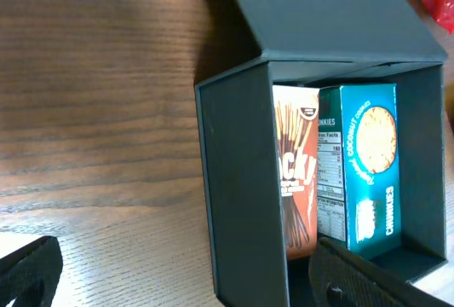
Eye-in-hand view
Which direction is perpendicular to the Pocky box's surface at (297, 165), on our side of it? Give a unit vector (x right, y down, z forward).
x=0.55, y=0.05, z=-0.83

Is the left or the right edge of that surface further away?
Right

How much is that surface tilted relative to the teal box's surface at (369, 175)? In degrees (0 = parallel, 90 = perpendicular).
2 deg

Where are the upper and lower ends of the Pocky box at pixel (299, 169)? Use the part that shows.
(295, 83) and (301, 260)

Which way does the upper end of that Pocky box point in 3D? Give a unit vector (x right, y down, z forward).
x=-0.06, y=-0.99, z=-0.10

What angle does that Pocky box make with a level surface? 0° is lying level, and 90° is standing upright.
1 deg

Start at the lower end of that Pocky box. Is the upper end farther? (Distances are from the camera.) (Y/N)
N

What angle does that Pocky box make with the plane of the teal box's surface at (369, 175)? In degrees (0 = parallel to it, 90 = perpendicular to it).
1 deg

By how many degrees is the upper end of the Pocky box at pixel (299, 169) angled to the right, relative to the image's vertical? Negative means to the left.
-2

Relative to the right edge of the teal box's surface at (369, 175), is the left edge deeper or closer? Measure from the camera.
Closer

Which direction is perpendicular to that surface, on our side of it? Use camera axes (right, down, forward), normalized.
x=0.53, y=0.03, z=-0.85

